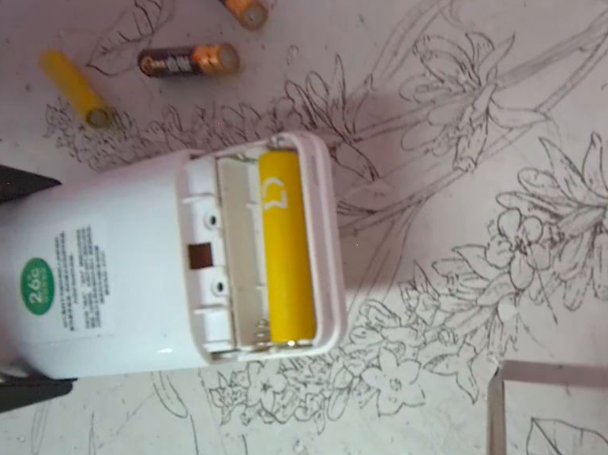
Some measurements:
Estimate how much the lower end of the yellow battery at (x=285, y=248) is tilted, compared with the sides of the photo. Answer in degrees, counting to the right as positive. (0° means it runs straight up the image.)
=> 5
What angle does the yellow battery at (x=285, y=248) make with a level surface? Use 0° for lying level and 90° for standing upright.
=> 6 deg
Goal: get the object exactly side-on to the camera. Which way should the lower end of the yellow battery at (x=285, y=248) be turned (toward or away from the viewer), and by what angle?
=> turn it away from the viewer by 6 deg
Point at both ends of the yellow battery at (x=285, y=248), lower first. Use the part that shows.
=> (x=294, y=343) and (x=276, y=151)
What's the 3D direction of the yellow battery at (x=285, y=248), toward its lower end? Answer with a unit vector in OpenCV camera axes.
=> [0.08, 0.99, -0.13]
